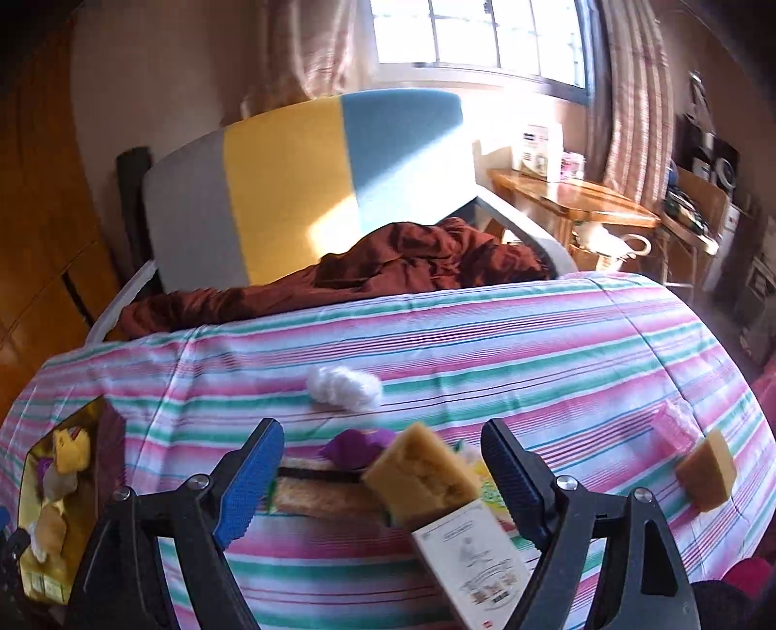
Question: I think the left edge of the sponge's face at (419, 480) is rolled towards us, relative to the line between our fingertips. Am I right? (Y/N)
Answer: N

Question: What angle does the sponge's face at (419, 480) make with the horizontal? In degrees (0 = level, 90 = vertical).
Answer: 43°

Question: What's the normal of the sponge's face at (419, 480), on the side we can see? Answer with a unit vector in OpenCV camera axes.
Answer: [-0.17, -0.16, -0.97]

